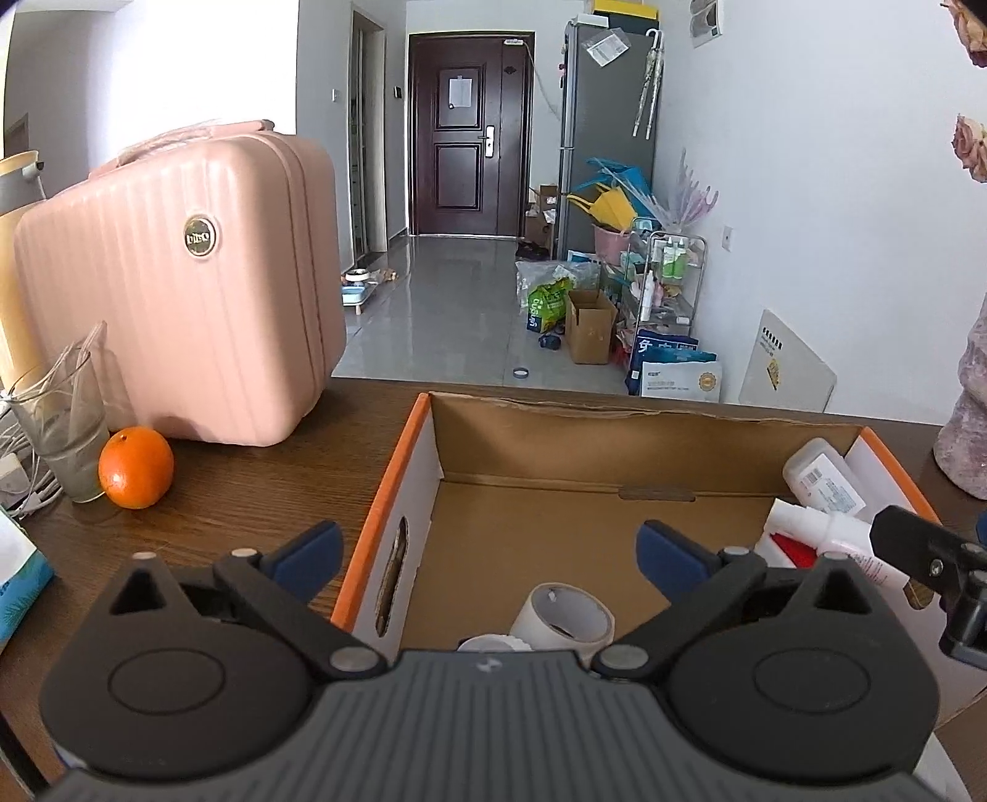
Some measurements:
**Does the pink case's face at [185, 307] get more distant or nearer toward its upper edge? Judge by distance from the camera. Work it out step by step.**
Normal (right, down, forward): (-0.01, 0.55, -0.84)
Result: nearer

